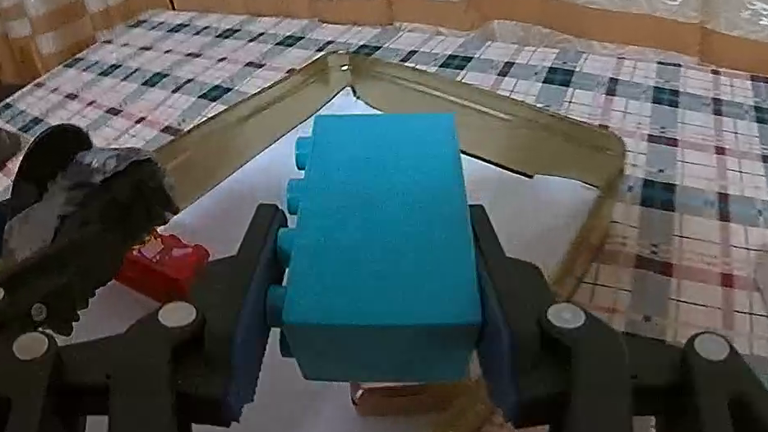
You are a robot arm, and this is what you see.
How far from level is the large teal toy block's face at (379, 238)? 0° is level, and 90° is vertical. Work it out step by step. Normal (right, down, forward): x=-0.01, y=-0.48, z=-0.87
Up: x=-0.10, y=-0.71, z=-0.70
Result: 17°.
